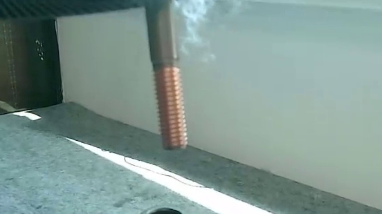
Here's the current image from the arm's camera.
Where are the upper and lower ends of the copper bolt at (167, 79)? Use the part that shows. (158, 1) and (174, 149)
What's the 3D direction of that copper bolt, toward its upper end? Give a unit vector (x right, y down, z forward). [-0.10, -0.99, 0.01]
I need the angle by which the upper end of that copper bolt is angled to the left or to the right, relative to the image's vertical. to the left by 6 degrees
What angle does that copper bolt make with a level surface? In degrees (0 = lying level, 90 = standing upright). 70 degrees
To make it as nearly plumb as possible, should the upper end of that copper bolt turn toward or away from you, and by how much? turn it toward me by 17 degrees
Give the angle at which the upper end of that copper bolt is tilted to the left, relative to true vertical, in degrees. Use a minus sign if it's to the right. 10
